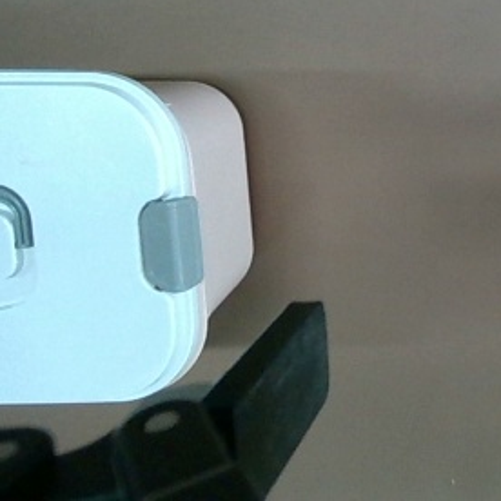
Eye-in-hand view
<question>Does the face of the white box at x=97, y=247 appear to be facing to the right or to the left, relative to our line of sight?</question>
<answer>To the left.</answer>
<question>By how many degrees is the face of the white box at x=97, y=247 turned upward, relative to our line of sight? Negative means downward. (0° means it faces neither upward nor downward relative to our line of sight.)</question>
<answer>-23</answer>
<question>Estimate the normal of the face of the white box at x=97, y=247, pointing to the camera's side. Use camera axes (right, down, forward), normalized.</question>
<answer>x=-0.40, y=0.36, z=-0.85</answer>
